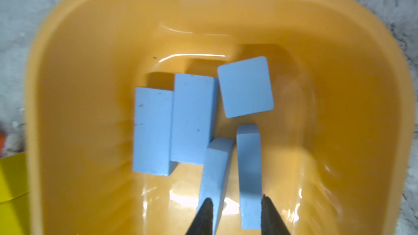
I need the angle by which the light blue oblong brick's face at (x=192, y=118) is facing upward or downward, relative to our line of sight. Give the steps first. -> Normal (right, down, forward): x=-0.27, y=0.12, z=-0.96
Result: Down by 8°.
